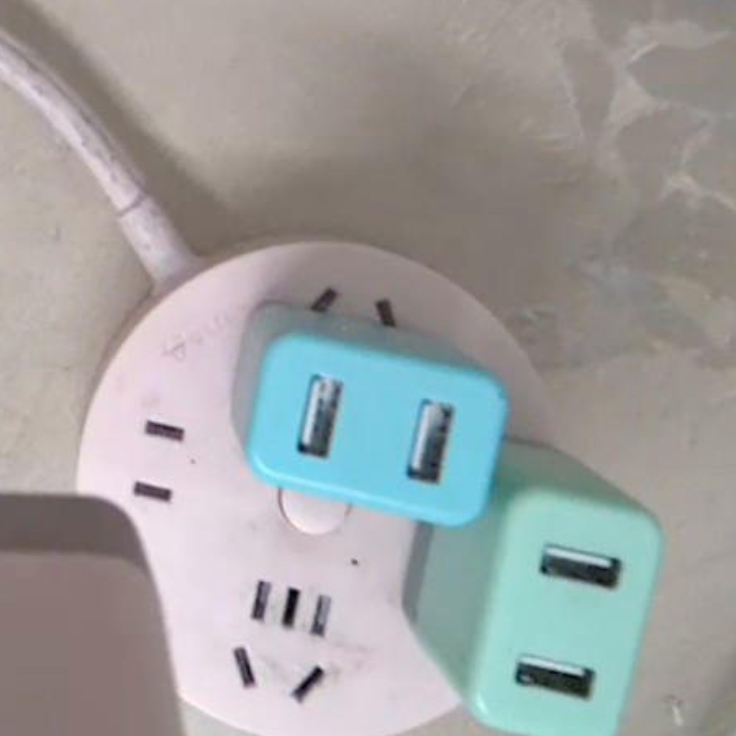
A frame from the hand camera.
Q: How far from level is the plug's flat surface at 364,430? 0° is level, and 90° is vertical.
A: 2°.
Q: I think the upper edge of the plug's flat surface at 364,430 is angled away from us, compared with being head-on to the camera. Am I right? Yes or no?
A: No.
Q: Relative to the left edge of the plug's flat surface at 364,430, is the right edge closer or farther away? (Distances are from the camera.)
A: Farther away.
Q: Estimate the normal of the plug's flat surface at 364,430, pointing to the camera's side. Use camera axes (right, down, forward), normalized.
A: (0.14, 0.13, -0.98)
